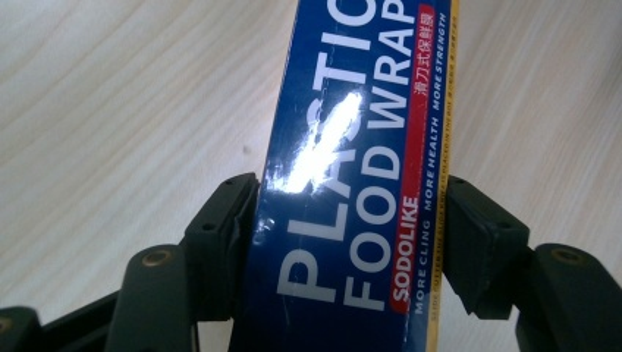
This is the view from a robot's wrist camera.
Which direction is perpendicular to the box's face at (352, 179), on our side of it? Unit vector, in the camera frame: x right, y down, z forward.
x=0.03, y=-0.19, z=-0.98
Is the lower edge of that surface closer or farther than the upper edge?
Closer
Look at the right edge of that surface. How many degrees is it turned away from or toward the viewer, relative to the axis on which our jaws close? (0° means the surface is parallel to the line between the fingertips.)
Away by 2 deg
